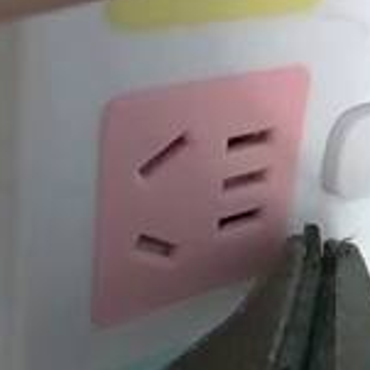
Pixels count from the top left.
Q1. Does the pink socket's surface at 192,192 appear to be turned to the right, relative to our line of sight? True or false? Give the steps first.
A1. Normal (right, down, forward): (0.56, 0.42, -0.72)
Result: true

